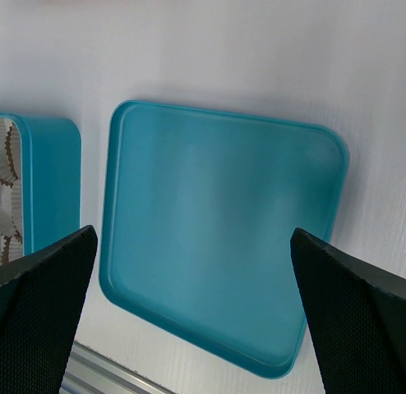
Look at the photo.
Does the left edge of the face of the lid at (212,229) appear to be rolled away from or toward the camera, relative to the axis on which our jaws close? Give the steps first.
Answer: Normal (right, down, forward): (-0.45, 0.14, -0.88)
Line between the fingertips: (1.00, 0.01, 0.02)
Result: away
